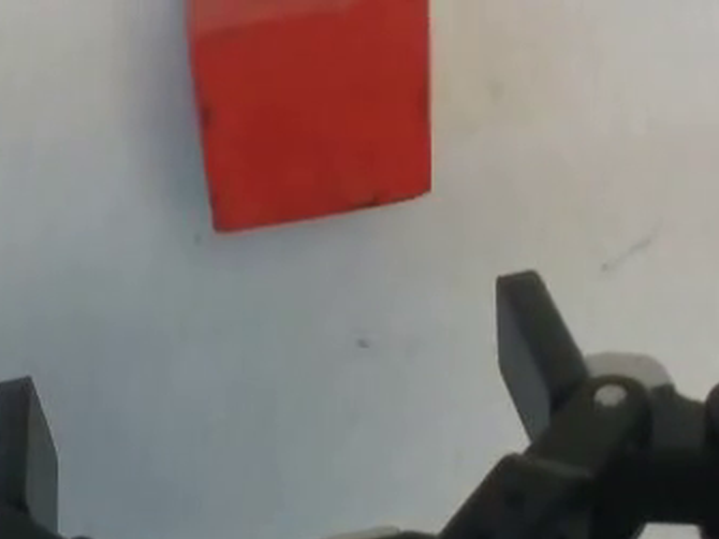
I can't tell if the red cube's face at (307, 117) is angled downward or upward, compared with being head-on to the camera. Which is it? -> Downward
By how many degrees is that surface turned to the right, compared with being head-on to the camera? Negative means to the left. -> 6
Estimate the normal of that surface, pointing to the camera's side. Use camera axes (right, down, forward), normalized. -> [0.12, 0.53, -0.84]
